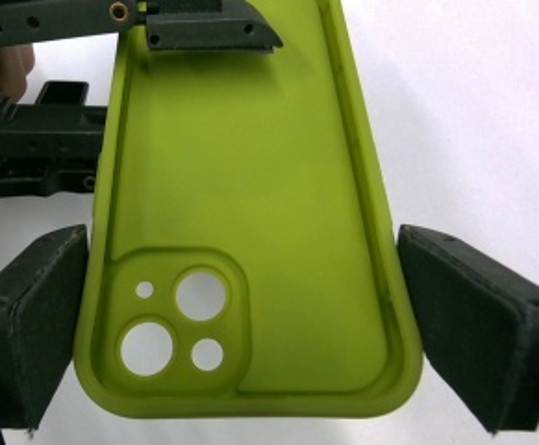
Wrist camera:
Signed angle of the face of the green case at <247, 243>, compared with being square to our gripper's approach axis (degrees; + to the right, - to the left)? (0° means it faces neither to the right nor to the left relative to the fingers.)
0
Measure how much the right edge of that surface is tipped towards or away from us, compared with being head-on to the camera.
7° away.
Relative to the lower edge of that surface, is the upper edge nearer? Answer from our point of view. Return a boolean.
False
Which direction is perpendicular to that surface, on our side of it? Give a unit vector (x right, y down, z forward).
(0.16, -0.40, -0.90)
